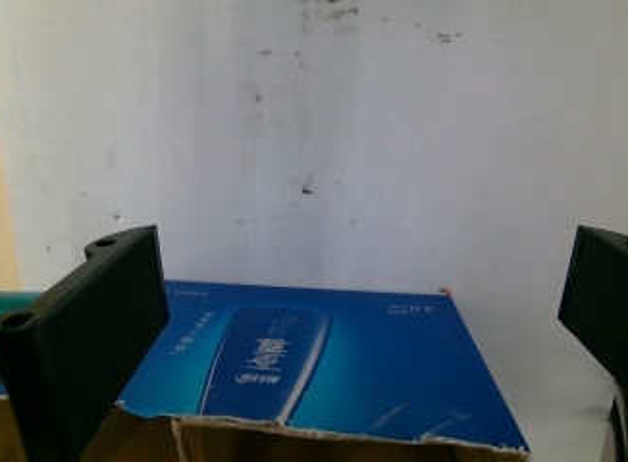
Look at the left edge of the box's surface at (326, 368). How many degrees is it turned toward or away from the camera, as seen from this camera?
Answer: 5 deg toward
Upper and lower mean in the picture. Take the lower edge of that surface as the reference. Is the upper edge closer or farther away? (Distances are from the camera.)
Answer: Farther away
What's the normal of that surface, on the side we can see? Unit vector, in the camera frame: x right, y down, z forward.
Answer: [0.04, -0.97, -0.24]
